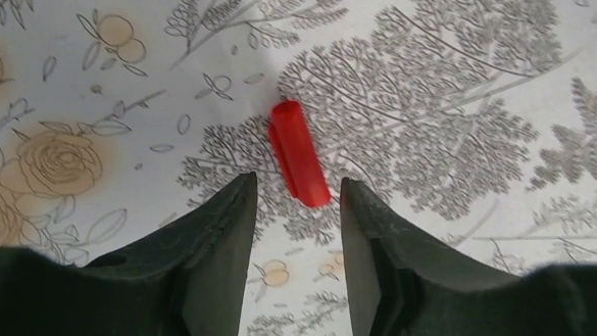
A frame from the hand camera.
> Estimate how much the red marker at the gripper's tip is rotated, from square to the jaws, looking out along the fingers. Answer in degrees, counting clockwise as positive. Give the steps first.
Ends: upper (280,103); lower (314,208)
Axis, lower to upper (right, down, forward): [-0.27, -0.83, -0.49]
Fingers: [0.01, -0.81, 0.58]
Result: -17
